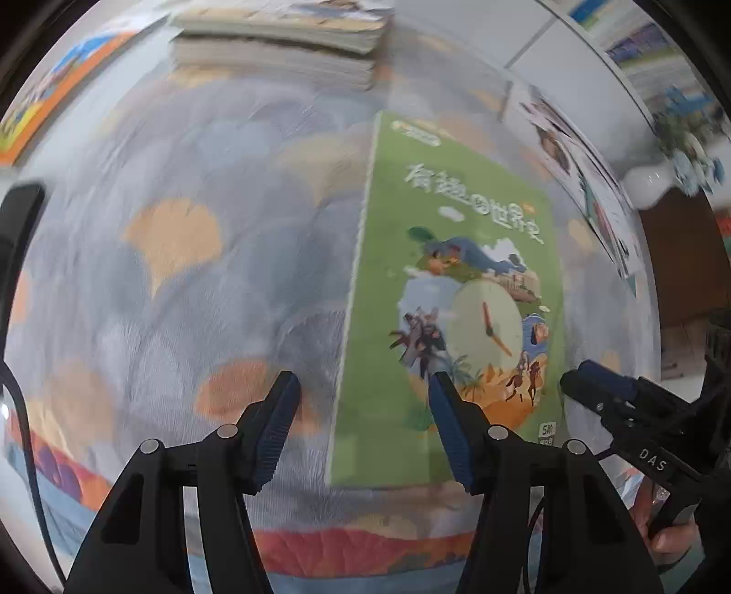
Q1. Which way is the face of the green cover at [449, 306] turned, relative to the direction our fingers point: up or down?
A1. Up.

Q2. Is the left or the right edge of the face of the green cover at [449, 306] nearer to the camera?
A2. Left.

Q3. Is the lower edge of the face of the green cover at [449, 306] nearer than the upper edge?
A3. Yes.

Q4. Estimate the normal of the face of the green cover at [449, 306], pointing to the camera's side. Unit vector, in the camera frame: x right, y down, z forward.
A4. x=0.30, y=-0.25, z=-0.92

